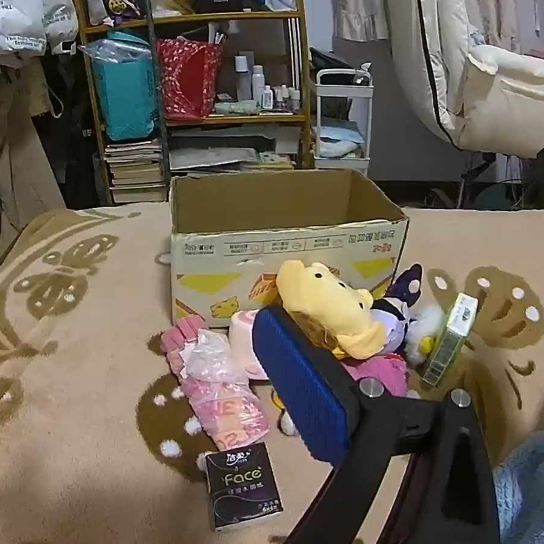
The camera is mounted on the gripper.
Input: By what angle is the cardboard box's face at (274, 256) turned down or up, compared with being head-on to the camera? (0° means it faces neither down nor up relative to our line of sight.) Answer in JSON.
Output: {"direction": "down", "degrees": 37}
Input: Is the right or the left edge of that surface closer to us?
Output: left
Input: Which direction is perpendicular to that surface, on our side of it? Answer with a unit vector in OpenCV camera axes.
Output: [0.23, 0.61, -0.75]
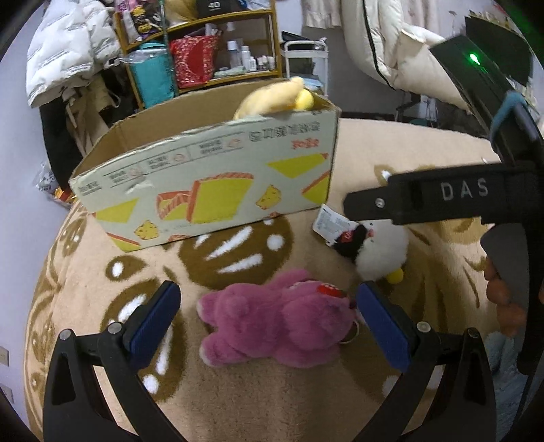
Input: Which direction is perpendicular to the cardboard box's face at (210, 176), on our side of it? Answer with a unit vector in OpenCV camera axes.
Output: [0.27, 0.74, -0.61]
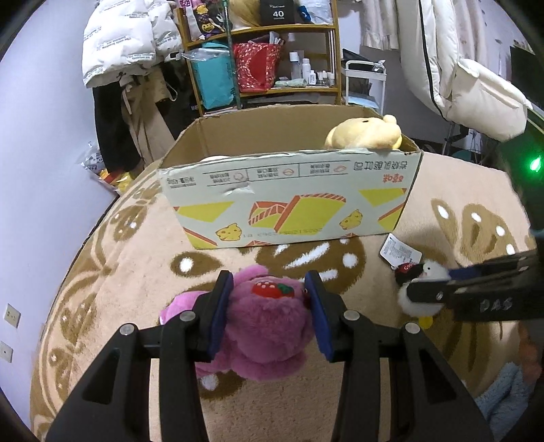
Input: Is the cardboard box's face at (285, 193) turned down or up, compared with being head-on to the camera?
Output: down
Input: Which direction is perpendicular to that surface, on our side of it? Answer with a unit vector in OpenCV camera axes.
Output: [0.05, 0.74, -0.68]
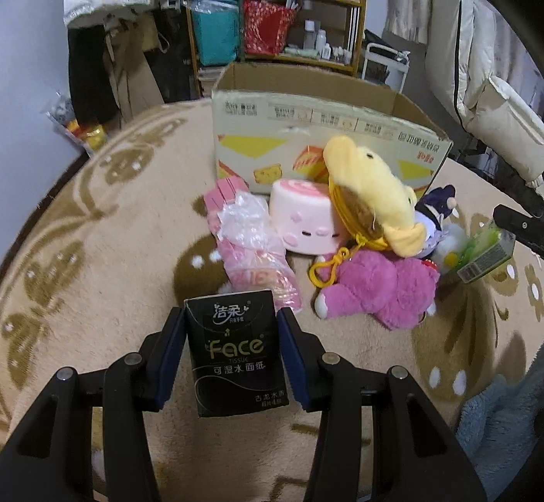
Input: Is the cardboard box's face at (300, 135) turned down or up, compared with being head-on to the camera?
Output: down
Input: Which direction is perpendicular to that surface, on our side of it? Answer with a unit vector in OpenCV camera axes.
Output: [0.00, 0.86, -0.51]
